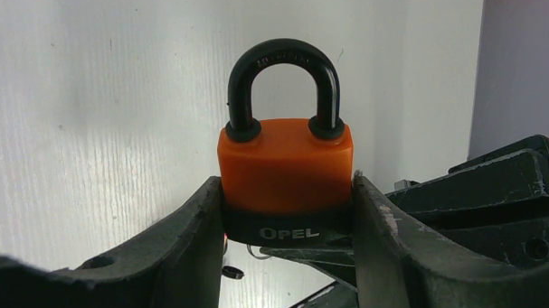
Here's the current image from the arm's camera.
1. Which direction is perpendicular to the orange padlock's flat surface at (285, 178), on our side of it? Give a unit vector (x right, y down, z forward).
[-0.04, 0.49, -0.87]
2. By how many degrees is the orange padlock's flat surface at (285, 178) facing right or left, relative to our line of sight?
1° left.
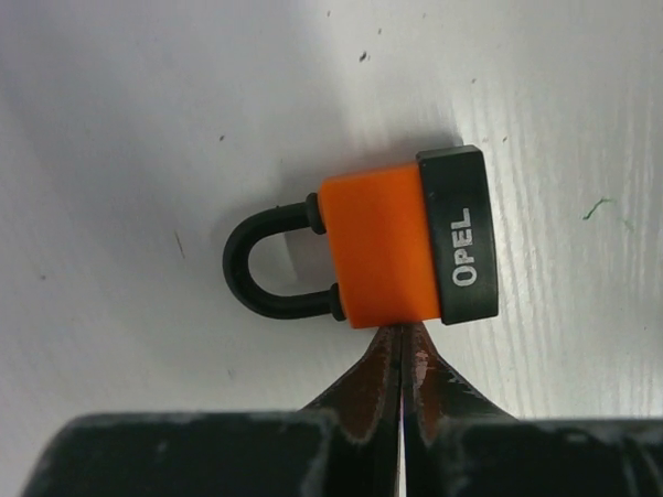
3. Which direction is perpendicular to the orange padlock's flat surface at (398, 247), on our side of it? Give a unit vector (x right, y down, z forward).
[-0.15, 0.22, -0.96]
